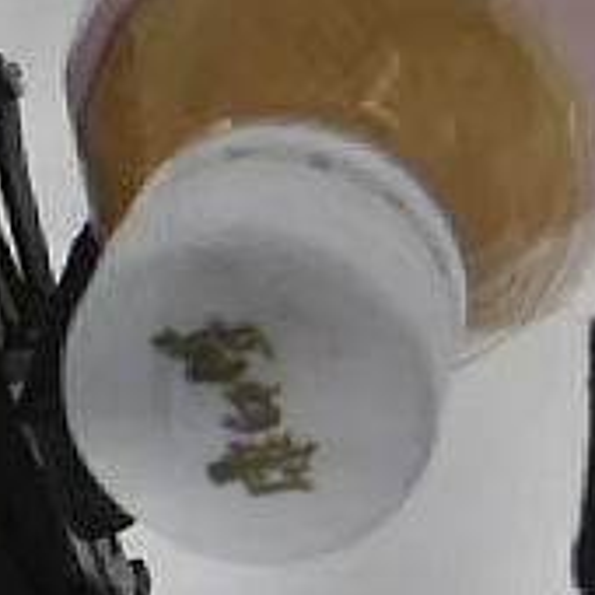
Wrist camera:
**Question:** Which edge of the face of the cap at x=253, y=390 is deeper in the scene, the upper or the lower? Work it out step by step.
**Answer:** Normal (right, down, forward): (-0.19, 0.36, -0.91)
Result: the lower edge

